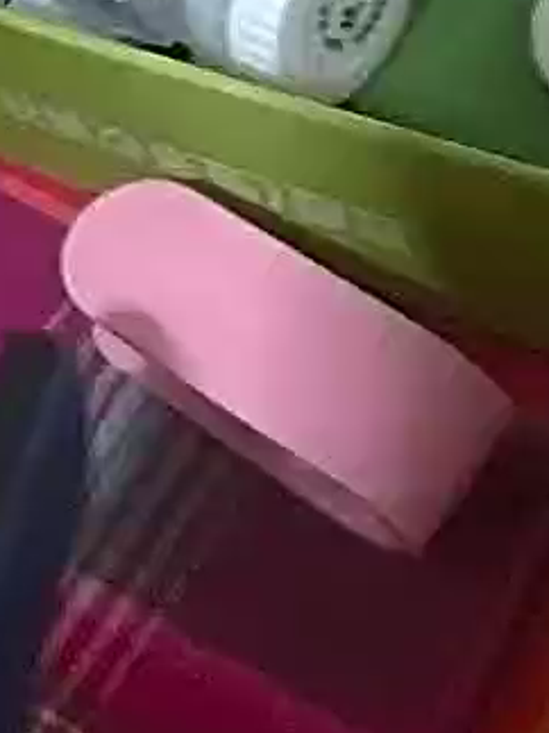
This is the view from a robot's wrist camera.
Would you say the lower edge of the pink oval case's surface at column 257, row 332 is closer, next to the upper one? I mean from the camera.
yes
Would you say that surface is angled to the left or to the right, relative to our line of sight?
to the left
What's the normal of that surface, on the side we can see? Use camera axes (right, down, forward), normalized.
x=-0.15, y=-0.28, z=-0.95
